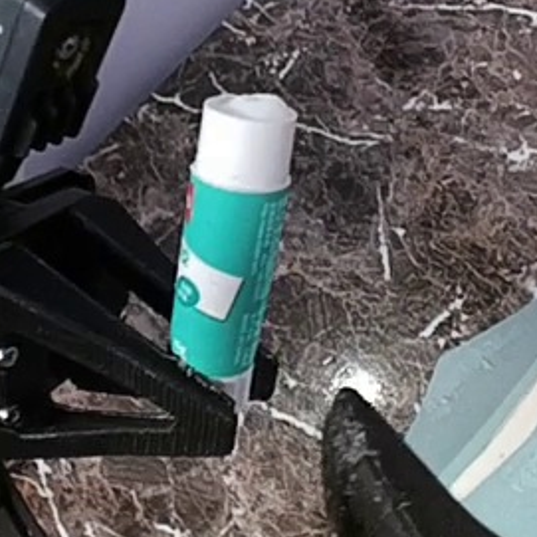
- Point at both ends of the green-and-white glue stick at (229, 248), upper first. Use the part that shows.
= (246, 92) and (208, 403)
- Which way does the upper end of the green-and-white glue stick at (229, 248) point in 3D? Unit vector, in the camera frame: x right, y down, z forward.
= (0.12, -0.89, -0.44)
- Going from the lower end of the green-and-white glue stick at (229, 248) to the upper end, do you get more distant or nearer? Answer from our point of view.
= nearer
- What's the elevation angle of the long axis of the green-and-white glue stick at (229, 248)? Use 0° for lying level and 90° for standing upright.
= 47 degrees
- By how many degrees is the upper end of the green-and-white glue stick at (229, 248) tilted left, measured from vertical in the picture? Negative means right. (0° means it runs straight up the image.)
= -7
